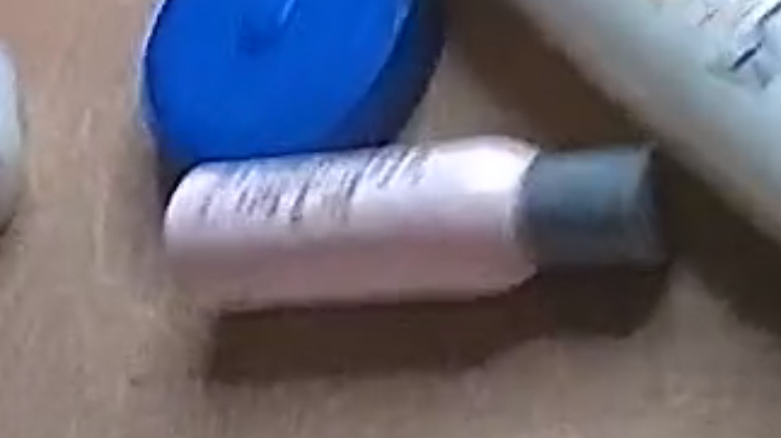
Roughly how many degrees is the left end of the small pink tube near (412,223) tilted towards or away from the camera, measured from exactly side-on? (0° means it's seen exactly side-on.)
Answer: Away by 25°.
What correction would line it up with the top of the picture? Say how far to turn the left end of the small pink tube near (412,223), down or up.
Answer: Turn it up by 4°.
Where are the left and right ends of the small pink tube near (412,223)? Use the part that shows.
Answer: (164,244) and (660,205)
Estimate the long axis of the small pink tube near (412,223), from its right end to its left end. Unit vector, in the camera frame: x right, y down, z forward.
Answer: (-0.90, 0.07, 0.42)
